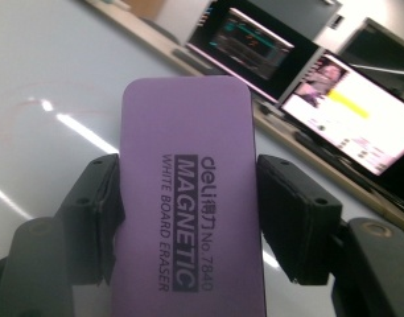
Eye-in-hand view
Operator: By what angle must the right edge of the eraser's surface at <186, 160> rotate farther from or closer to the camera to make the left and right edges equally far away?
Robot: Turn it 4° closer to the camera.
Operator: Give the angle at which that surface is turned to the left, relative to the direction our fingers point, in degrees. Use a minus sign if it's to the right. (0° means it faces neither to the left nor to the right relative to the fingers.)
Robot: 1
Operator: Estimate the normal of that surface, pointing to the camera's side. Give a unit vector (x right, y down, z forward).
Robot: [0.13, -0.13, -0.98]
